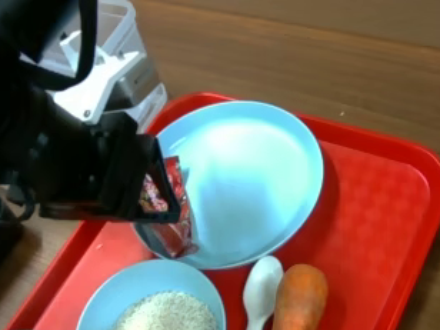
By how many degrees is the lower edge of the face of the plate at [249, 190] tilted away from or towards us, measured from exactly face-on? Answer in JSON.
{"direction": "towards", "degrees": 34}

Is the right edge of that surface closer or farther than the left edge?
closer

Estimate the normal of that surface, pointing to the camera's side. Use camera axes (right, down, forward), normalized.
[-0.27, -0.59, -0.76]

